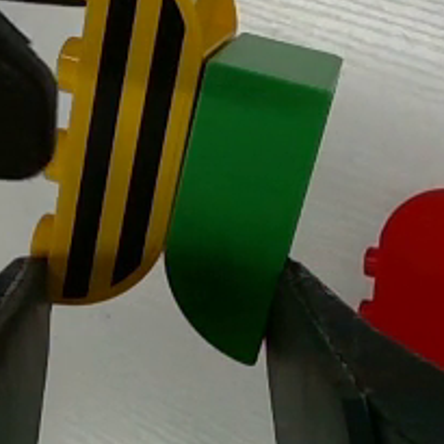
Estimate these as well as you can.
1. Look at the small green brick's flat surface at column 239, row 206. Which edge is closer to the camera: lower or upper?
Upper
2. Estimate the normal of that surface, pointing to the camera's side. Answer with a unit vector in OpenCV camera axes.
[-0.12, 0.37, -0.92]
